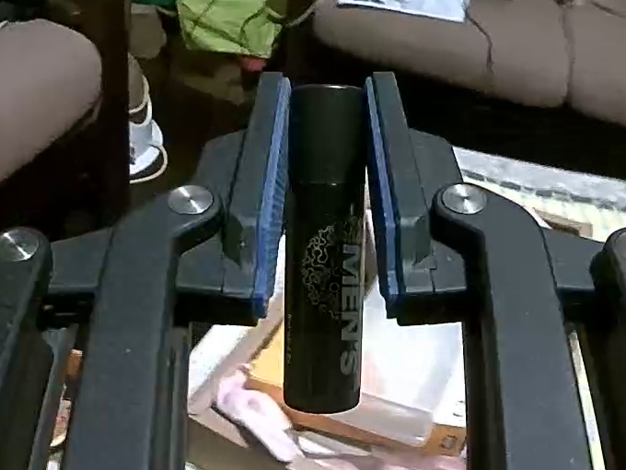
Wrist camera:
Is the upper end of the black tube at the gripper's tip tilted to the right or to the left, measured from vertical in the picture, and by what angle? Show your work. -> Ends: upper (328, 84); lower (325, 415)
Result: to the right by 1°
